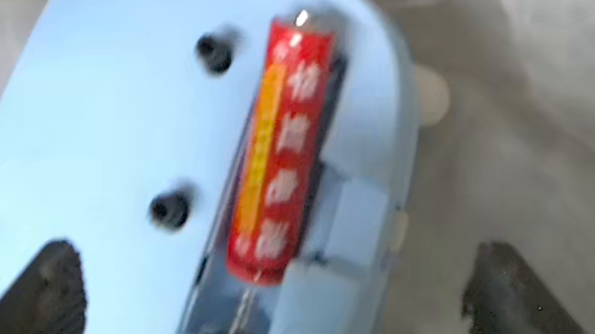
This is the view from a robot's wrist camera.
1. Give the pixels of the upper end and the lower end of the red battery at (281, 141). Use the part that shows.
(306, 11) and (252, 286)
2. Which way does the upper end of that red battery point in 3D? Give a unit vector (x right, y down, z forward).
[0.22, -0.94, -0.26]
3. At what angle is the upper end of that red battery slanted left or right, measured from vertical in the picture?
Right by 11 degrees
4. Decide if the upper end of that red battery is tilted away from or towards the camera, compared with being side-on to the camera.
Towards
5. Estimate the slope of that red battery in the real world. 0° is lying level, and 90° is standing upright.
16 degrees
